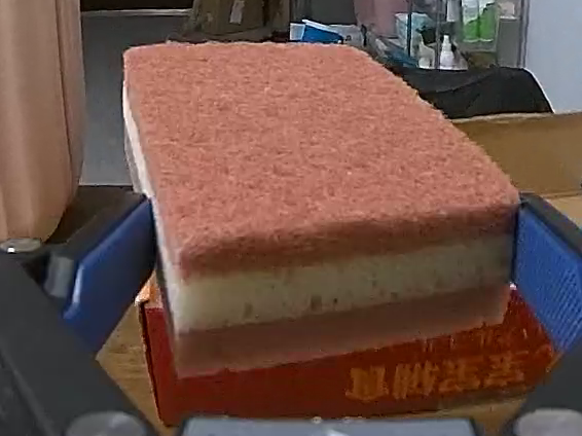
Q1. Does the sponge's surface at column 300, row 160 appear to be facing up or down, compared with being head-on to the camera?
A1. up

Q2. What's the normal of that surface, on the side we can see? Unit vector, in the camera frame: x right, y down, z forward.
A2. (0.01, -0.83, -0.56)

